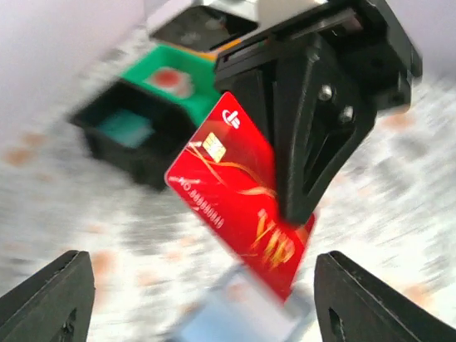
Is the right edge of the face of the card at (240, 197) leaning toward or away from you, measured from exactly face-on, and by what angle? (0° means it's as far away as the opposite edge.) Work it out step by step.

Normal (right, down, forward): (0.72, -0.09, -0.69)
Result: away by 48 degrees

